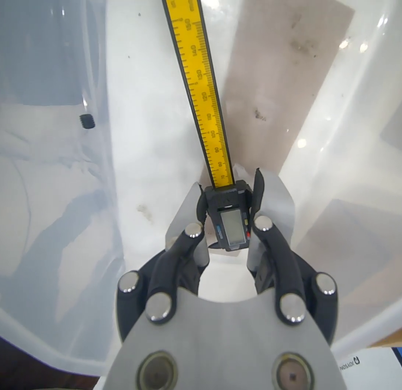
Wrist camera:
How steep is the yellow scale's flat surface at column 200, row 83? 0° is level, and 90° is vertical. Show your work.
Normal (right, down, forward): [0.01, 0.60, -0.80]
Up: [-0.07, 0.59, -0.80]
Result: 4 degrees
